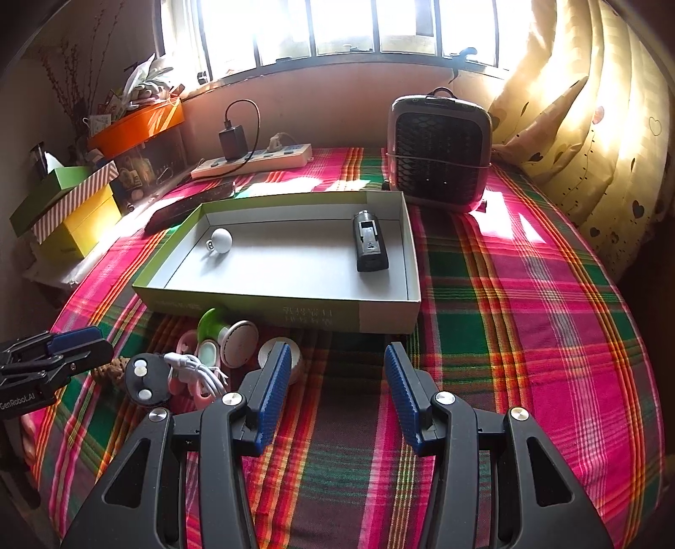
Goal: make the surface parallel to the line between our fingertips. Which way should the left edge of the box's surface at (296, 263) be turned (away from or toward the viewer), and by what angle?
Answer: turn it toward the viewer by 6°
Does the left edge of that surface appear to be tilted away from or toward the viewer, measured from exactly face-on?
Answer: away
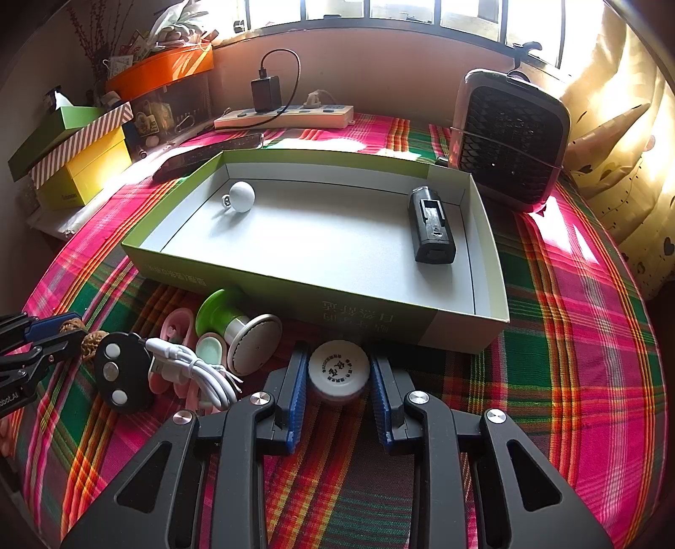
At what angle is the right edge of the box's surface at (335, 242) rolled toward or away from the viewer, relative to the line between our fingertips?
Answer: toward by 2°
